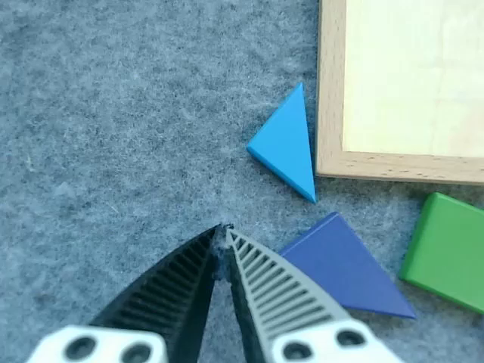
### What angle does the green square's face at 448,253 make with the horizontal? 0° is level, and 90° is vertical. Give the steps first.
Normal (right, down, forward): x=-0.13, y=-0.18, z=-0.98
Up: x=-0.08, y=-0.12, z=-0.99
Result: 5 degrees.

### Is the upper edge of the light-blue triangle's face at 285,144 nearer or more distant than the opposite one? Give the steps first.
Normal (right, down, forward): x=-0.09, y=-0.14, z=-0.99
Result: More distant.

